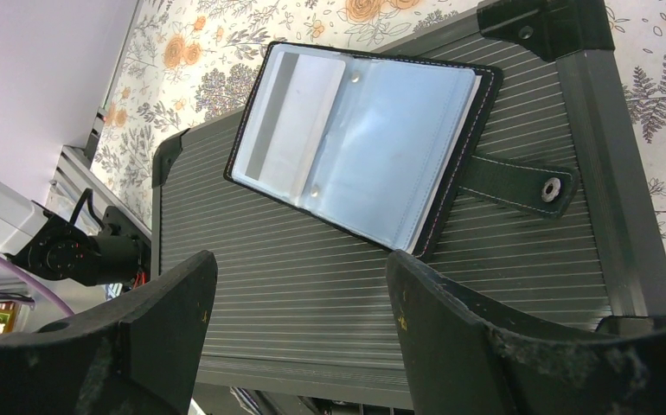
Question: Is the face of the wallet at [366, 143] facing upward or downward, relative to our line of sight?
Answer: Up

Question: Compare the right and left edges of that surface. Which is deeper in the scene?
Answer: Left

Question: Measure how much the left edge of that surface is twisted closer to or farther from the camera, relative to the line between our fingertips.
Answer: 32 degrees farther

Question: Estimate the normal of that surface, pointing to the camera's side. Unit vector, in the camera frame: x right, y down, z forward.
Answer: x=-0.48, y=-0.09, z=-0.87

